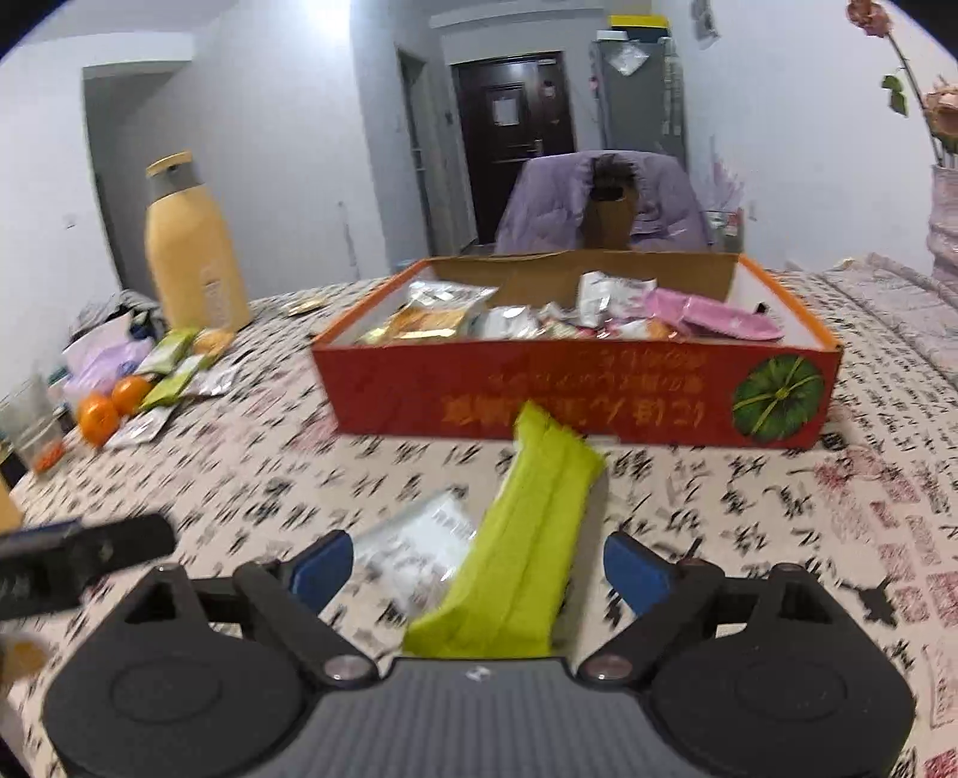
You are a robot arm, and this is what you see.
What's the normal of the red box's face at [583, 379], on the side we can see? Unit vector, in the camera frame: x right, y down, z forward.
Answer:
(-0.23, 0.55, -0.80)
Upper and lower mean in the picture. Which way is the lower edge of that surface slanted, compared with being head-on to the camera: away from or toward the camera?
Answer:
Away.
